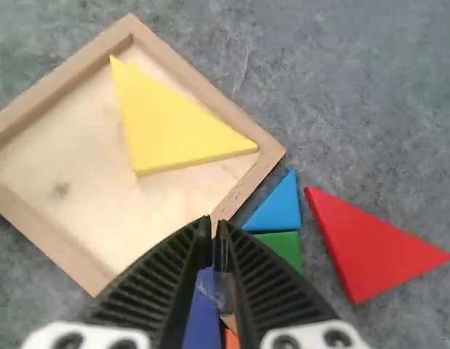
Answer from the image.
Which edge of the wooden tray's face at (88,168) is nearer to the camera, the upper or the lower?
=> Lower.
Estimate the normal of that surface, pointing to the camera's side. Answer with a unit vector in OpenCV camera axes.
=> (0.17, -0.23, -0.96)
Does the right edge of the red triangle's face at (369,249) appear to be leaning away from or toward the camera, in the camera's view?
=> Away.
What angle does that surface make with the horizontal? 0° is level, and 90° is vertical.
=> 1 degree.
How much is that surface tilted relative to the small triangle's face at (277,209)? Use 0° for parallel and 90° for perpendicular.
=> 1 degree.
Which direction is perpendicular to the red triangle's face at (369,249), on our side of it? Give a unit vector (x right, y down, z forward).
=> (0.15, -0.26, -0.95)
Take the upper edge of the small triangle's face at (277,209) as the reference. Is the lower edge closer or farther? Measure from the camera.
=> Closer.
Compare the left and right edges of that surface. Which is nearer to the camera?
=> Left.
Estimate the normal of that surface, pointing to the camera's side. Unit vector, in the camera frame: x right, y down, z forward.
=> (0.14, -0.26, -0.95)
